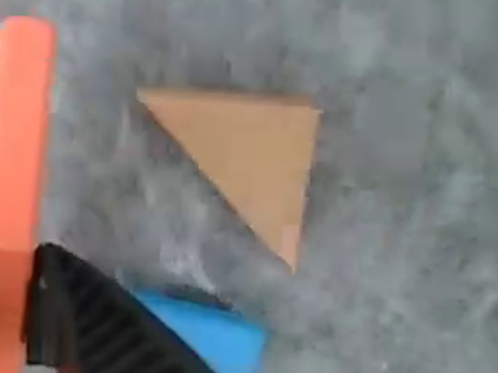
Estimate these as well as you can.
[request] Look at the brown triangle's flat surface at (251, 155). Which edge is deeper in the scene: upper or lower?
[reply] the lower edge
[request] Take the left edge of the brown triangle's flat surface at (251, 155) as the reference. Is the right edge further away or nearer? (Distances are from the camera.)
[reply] further away
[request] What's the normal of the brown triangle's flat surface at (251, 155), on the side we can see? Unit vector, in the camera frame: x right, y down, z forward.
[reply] x=0.15, y=0.34, z=-0.93
